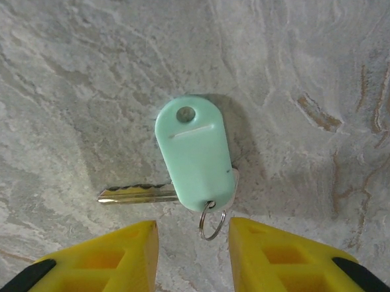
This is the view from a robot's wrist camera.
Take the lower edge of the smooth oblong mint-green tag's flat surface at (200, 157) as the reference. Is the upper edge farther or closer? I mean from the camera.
Closer
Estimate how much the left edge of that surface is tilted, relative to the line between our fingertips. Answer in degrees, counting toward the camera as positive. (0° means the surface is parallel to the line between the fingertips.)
9
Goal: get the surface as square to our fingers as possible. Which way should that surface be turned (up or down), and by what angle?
Turn it up by 2°
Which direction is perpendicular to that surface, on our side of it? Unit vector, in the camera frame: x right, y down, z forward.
(0.18, 0.48, -0.86)
